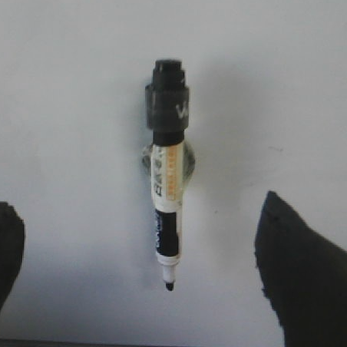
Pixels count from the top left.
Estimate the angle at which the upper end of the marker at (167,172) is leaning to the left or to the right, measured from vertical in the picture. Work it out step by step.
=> Ends: upper (167,59); lower (168,290)
Result: 0 degrees
